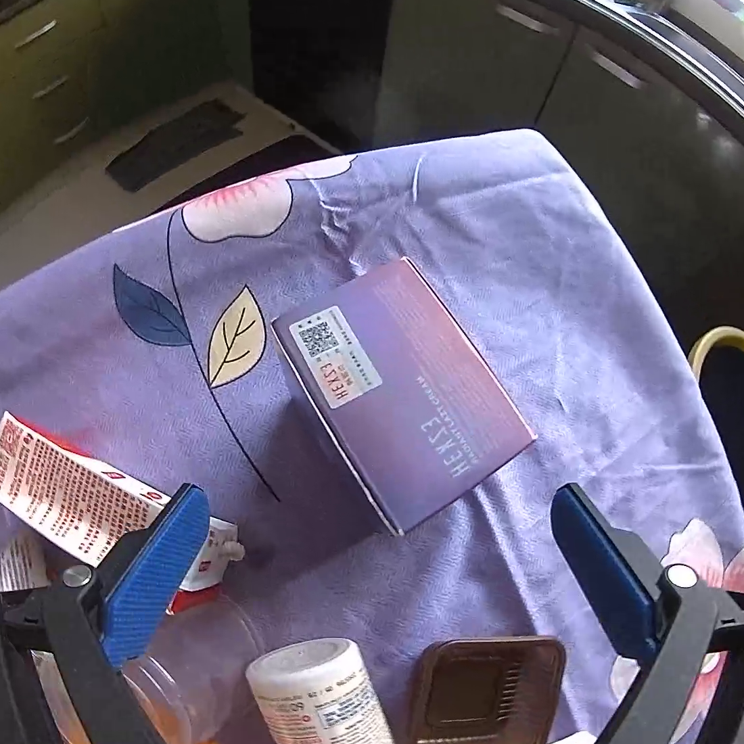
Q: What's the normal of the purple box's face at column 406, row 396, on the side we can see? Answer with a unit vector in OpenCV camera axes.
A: x=0.13, y=-0.39, z=-0.91
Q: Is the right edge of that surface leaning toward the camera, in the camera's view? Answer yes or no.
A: no
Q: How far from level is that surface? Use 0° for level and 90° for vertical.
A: 3°
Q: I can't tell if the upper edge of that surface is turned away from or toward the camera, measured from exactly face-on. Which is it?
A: away
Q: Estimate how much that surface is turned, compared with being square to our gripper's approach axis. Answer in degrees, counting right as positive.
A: 9
